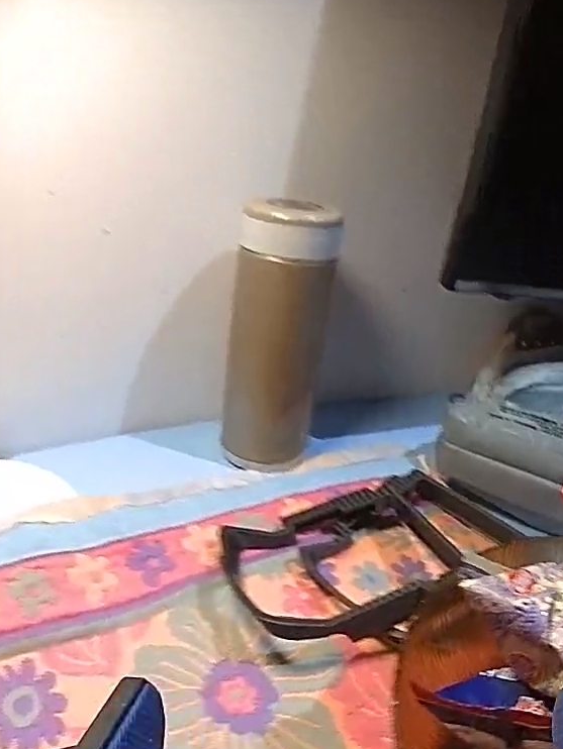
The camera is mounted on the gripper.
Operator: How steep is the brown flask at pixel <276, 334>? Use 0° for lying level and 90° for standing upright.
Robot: 89 deg.
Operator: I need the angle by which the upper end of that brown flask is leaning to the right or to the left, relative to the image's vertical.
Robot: Right by 7 deg.
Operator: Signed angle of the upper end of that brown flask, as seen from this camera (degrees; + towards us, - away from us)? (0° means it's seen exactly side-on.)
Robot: 24
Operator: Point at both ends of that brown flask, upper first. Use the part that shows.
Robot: <293, 199> and <261, 469>
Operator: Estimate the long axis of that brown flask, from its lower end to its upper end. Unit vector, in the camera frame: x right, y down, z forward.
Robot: (0.10, -0.89, -0.44)
